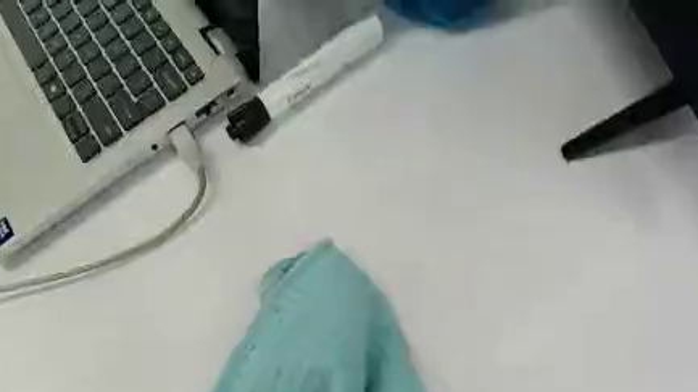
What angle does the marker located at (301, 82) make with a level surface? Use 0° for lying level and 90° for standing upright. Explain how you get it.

Ends: right (381, 24); left (229, 135)
Axis, left to right (right, down, forward): (0.81, -0.52, 0.26)
Up: (-0.08, -0.59, -0.80)
Result: 2 degrees

